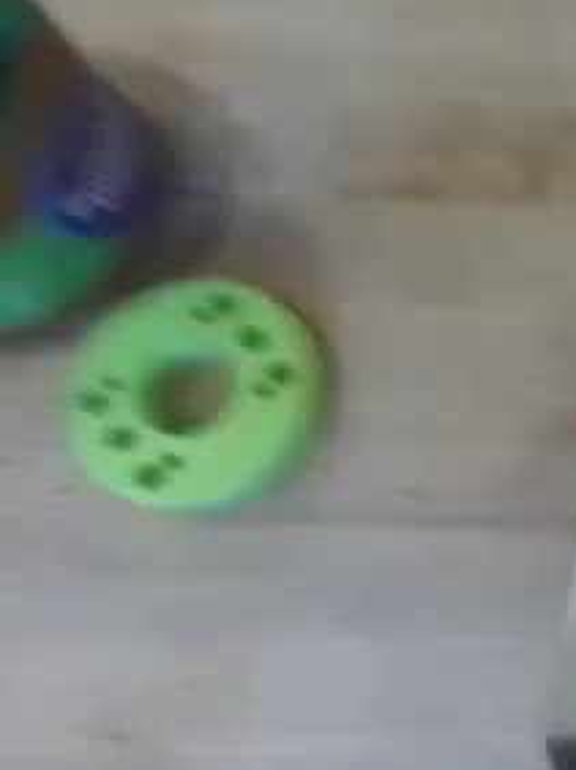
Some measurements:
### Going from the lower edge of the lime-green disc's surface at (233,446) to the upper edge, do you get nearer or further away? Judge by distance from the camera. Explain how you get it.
Normal (right, down, forward): x=-0.42, y=-0.23, z=-0.88
Result: Further away.

